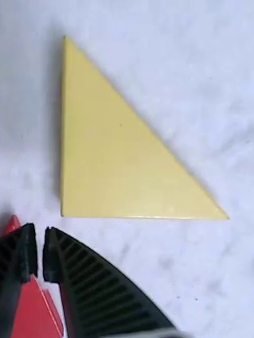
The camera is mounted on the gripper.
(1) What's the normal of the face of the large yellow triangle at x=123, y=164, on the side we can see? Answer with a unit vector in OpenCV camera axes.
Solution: [0.17, 0.30, -0.94]
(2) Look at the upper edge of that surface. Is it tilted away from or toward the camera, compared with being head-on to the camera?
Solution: toward the camera
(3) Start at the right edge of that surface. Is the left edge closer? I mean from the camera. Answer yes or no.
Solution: yes
